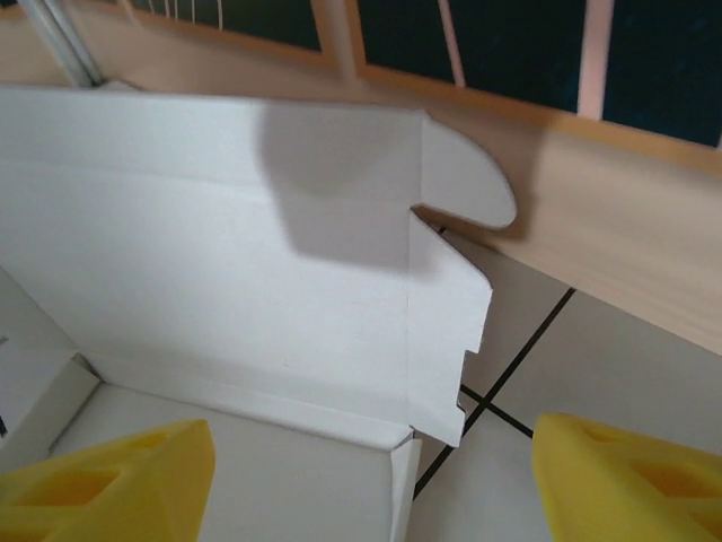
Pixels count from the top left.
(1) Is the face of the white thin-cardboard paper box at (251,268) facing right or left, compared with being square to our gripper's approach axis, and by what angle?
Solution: 18° left
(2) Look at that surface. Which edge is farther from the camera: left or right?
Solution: left
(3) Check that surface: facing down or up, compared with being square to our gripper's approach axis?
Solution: down
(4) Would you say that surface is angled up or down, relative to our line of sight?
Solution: down
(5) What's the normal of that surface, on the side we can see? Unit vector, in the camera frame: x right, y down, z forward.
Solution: [-0.29, 0.68, -0.67]
